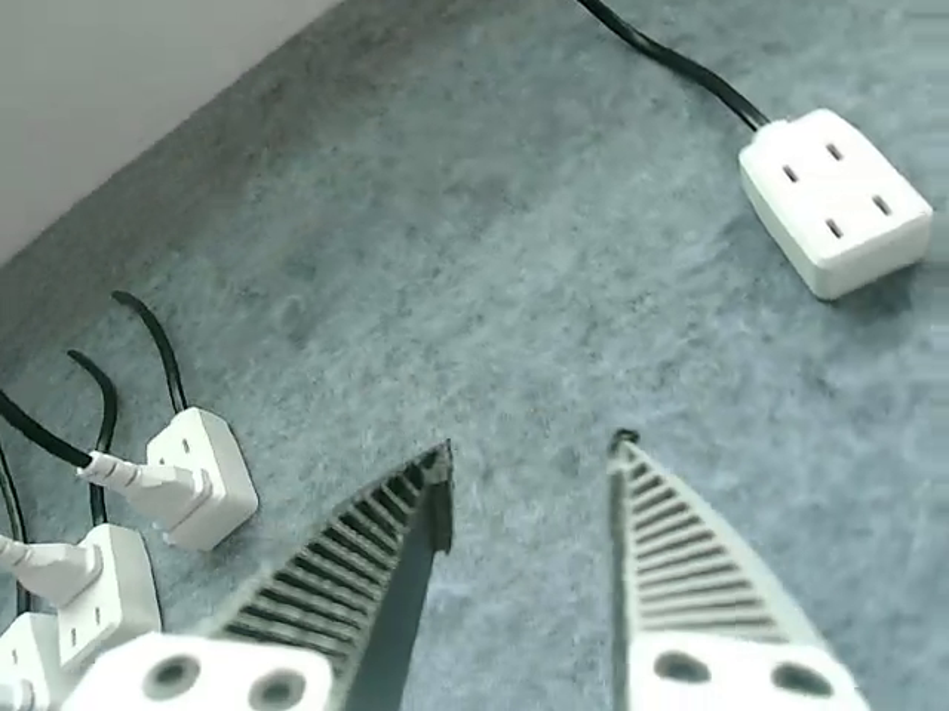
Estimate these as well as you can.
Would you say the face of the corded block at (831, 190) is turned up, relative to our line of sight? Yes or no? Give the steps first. Normal (right, down, forward): [-0.44, -0.43, -0.79]
Result: yes
